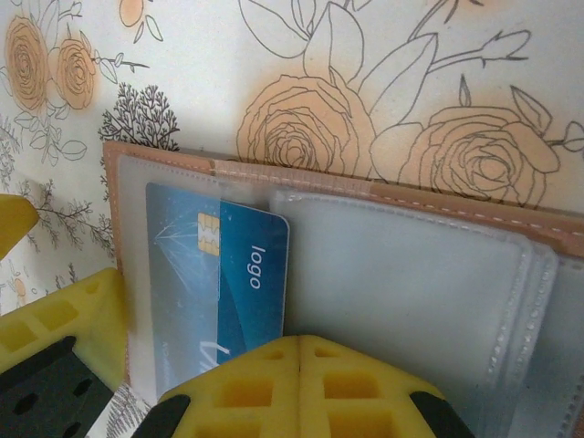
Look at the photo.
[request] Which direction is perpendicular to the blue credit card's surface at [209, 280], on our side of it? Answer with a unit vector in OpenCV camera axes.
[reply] x=-0.56, y=0.17, z=-0.81
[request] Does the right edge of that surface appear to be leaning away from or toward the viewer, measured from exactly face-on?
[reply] toward
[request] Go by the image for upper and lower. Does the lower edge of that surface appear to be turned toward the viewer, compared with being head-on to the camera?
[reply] no
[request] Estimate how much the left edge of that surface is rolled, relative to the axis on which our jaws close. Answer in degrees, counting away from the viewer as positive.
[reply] 34
